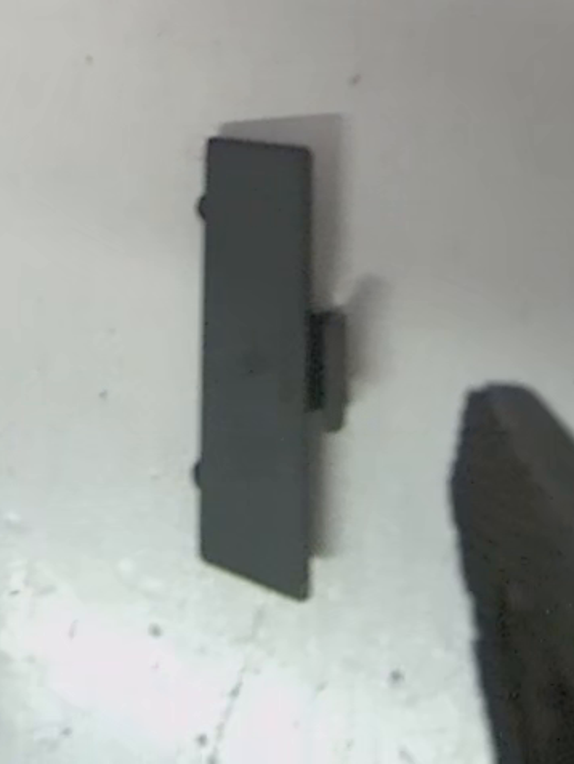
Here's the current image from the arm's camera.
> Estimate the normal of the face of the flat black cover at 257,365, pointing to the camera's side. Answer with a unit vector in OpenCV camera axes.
[-0.31, 0.18, -0.93]
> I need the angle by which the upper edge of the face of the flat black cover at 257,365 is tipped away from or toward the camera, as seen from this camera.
11 degrees toward the camera
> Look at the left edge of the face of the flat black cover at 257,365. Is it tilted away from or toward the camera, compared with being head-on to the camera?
away from the camera
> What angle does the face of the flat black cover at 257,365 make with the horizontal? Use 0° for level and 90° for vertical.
6 degrees
